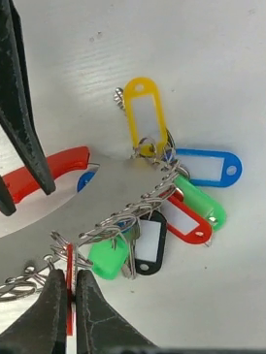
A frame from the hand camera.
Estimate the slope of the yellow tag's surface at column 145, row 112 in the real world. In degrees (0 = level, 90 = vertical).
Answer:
1°
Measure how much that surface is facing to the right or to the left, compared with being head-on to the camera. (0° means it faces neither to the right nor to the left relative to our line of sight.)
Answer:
Right by 3°
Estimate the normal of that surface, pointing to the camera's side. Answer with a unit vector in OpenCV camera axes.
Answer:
x=0.03, y=-0.04, z=-1.00
